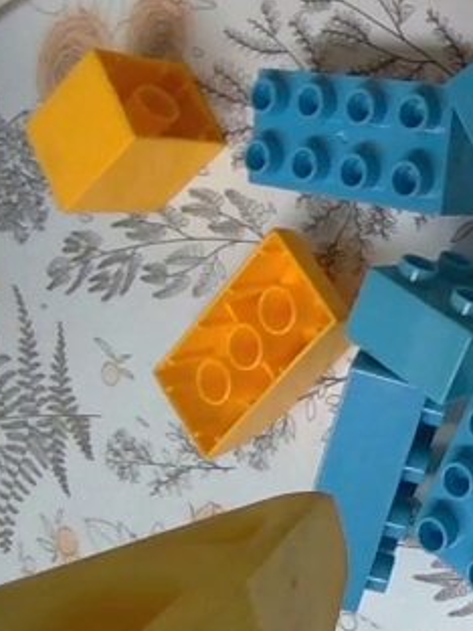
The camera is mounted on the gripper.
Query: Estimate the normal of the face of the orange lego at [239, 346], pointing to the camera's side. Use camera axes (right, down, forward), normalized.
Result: x=-0.70, y=0.16, z=-0.70
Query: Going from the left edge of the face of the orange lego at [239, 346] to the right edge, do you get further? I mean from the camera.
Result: No.
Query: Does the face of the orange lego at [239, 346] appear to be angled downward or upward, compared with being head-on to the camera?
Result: Down.
